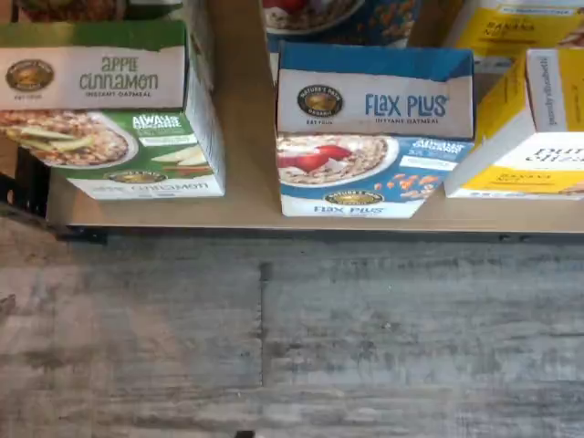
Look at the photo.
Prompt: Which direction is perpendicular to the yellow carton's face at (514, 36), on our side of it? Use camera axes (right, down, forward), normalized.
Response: [-0.05, 0.99, -0.14]

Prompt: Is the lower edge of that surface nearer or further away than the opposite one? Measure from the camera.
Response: further away

